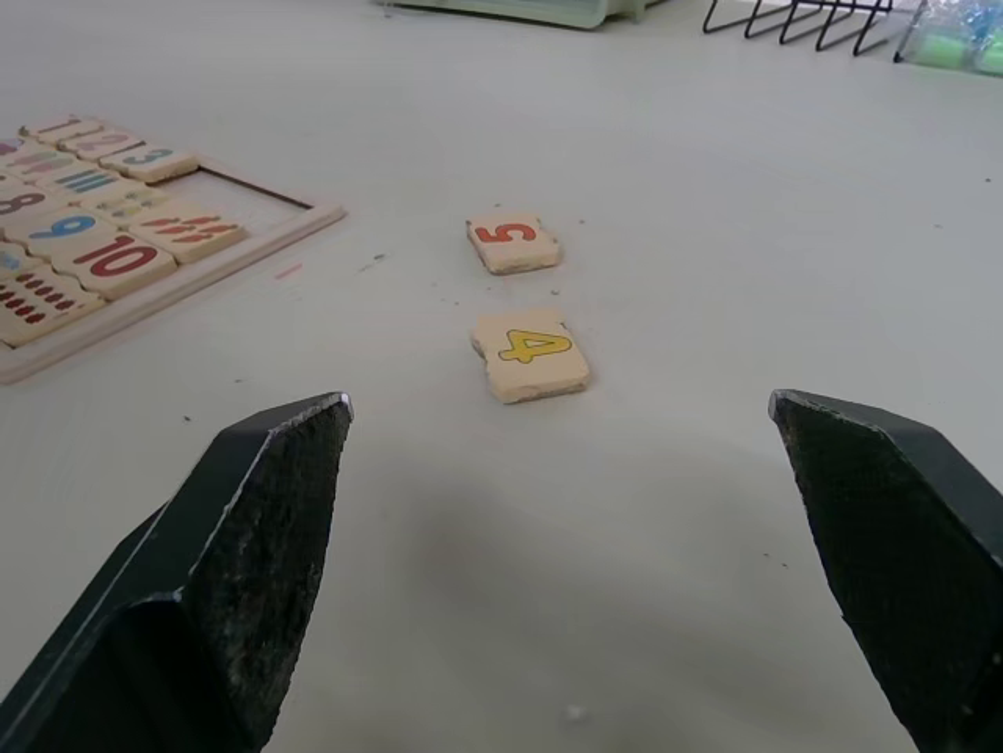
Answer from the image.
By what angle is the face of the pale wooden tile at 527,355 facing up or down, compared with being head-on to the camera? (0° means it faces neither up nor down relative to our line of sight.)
Up by 53 degrees.
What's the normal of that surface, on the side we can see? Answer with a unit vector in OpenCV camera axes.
x=0.00, y=-0.78, z=-0.63
